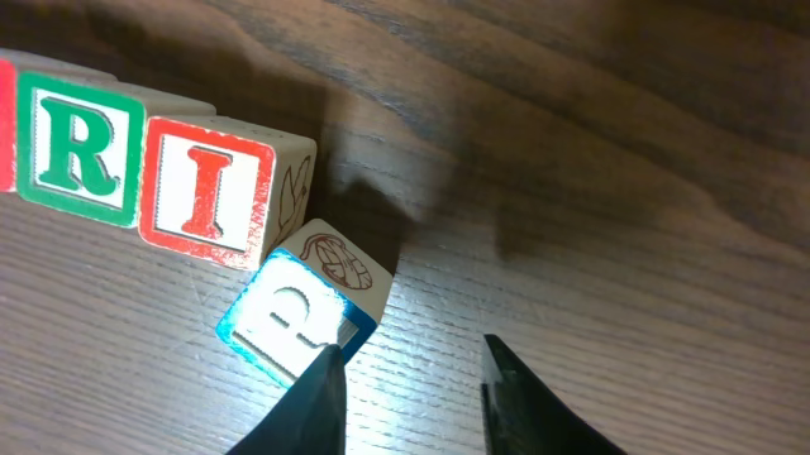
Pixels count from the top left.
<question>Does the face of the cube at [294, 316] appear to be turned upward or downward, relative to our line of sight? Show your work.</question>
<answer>Normal (right, down, forward): [-0.08, 0.14, -0.99]
Result: Downward.</answer>
